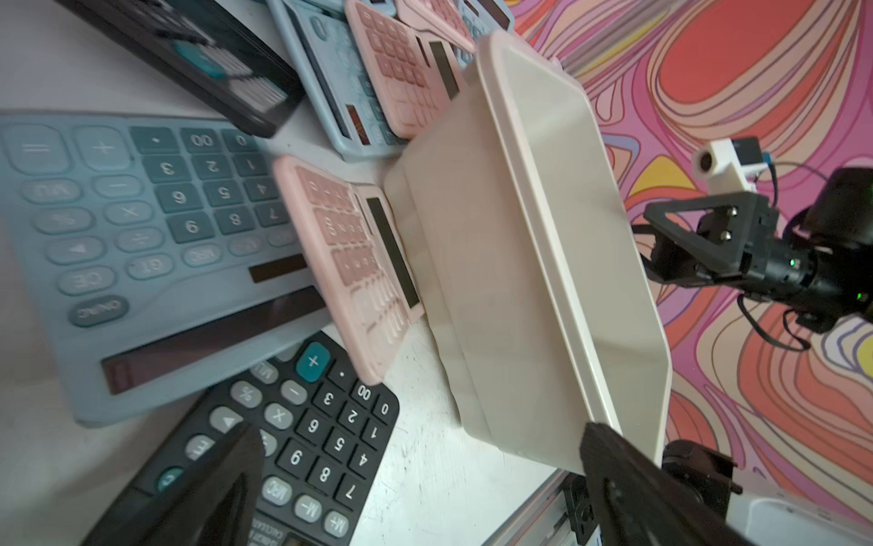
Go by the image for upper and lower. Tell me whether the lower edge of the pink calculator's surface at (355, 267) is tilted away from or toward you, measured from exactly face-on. toward
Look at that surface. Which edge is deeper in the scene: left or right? right
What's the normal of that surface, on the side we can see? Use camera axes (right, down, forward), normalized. (0.92, -0.37, -0.14)
